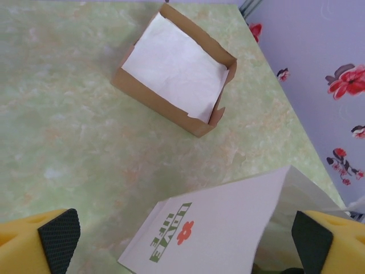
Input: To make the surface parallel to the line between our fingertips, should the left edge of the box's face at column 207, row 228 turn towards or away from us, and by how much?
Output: Turn it towards us by 47°.
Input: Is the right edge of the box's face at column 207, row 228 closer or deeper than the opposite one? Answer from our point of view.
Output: Closer.
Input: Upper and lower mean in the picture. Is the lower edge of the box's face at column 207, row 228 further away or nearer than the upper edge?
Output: Nearer.
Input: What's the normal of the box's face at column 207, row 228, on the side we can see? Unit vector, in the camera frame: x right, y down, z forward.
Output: [-0.73, -0.67, -0.14]
